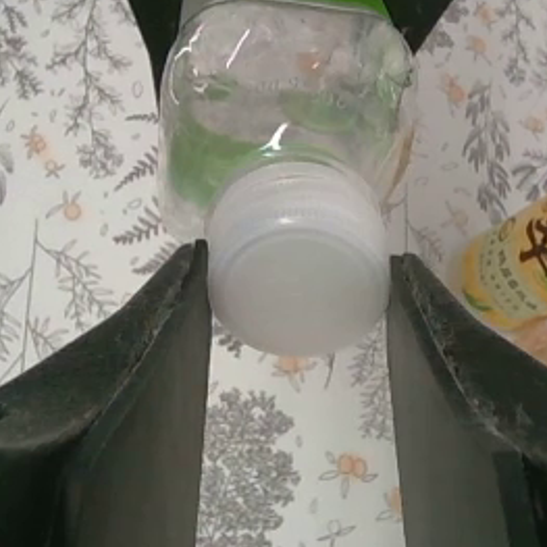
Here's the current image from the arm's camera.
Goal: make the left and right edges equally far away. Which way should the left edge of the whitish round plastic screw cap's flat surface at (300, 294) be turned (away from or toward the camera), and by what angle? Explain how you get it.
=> Normal (right, down, forward): (0.02, 0.58, -0.82)
Result: turn it away from the camera by 4°
